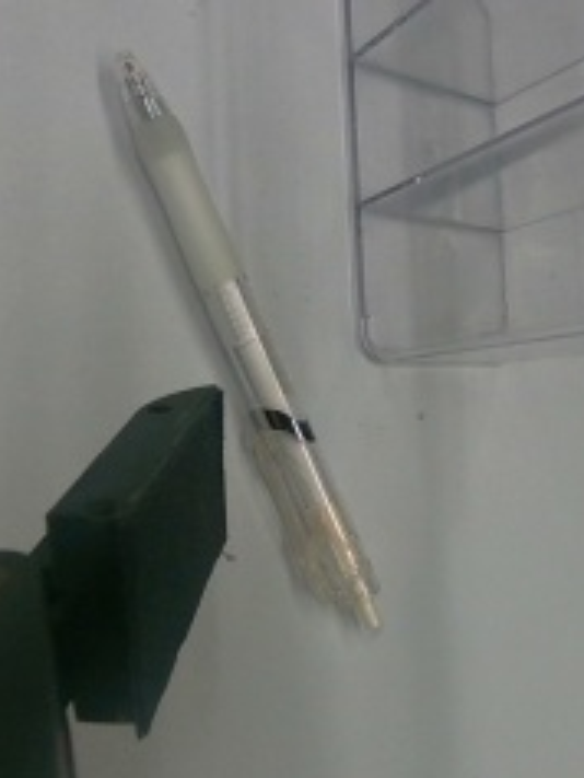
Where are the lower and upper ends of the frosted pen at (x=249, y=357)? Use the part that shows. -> (x=358, y=636) and (x=132, y=53)
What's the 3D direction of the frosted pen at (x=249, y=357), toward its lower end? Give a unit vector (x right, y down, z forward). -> (0.35, 0.92, 0.18)
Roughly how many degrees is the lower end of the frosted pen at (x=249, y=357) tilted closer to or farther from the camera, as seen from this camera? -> 8° farther from the camera.
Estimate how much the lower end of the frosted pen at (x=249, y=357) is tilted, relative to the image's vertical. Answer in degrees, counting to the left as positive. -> -21
